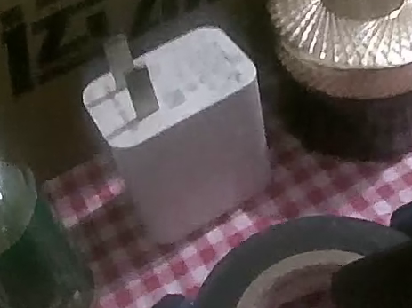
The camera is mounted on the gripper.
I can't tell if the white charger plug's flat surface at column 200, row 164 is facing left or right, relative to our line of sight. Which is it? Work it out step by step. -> Normal (right, down, forward): [0.48, 0.62, -0.62]
Result: right
